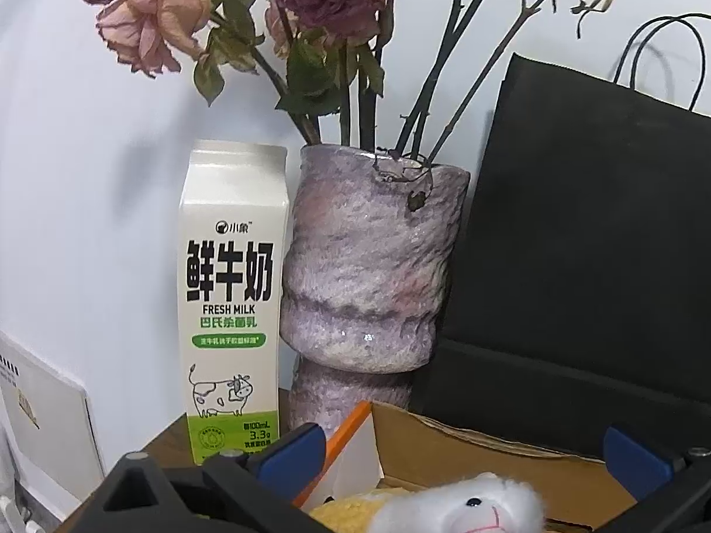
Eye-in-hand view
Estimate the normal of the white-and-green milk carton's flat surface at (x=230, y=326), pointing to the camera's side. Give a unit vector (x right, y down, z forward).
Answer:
x=0.27, y=0.25, z=-0.93
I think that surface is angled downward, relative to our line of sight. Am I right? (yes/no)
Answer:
Yes
